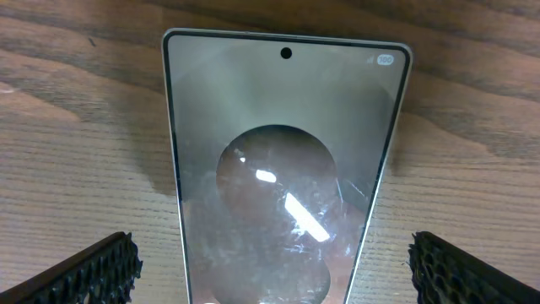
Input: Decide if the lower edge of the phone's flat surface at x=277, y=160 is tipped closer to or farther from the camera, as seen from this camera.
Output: Farther.
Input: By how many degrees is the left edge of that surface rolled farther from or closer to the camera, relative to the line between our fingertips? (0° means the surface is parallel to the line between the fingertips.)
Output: Closer by 3 degrees.
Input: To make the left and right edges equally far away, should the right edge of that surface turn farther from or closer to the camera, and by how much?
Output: Turn it closer to the camera by 4 degrees.
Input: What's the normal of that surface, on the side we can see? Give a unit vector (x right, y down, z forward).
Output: x=0.04, y=0.40, z=-0.92
